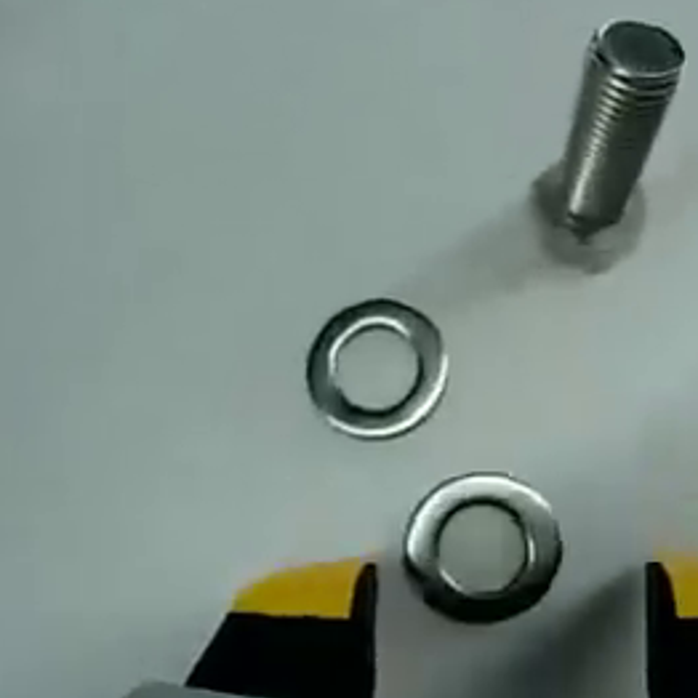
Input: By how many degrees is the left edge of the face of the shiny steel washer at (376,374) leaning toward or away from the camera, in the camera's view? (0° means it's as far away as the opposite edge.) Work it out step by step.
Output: Normal (right, down, forward): [-0.21, -0.29, -0.93]
Result: 10 degrees away from the camera
